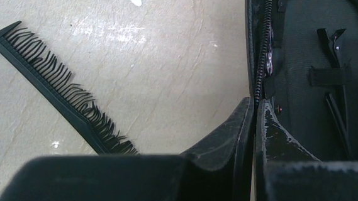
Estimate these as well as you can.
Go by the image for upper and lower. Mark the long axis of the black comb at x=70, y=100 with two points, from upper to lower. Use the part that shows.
x=1, y=28 and x=127, y=161

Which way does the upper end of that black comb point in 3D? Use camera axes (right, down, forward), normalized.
(-0.63, -0.77, -0.07)

